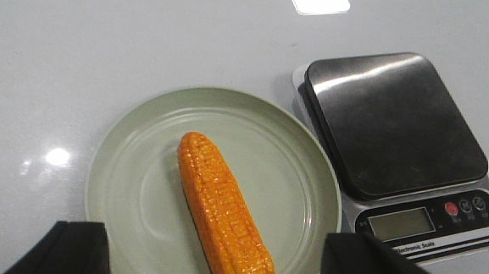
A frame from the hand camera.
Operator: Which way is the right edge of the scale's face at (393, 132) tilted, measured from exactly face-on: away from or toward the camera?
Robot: Away from the camera
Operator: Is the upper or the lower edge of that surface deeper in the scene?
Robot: The upper edge
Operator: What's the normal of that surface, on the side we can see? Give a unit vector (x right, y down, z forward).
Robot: (0.22, -0.50, -0.84)
